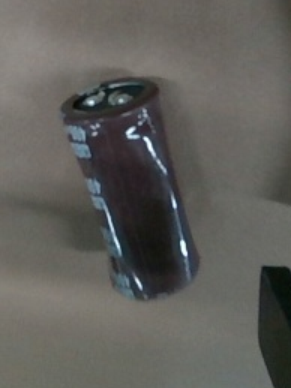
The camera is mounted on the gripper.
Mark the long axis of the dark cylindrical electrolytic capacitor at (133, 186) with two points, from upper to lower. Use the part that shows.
(106, 82) and (162, 296)
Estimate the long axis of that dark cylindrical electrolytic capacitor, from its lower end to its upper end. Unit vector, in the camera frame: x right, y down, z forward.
(-0.22, -0.87, -0.44)
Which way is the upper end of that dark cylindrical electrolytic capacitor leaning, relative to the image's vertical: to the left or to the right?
Left.
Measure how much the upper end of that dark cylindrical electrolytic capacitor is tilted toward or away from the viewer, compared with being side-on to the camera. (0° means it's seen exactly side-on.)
Toward by 26°.
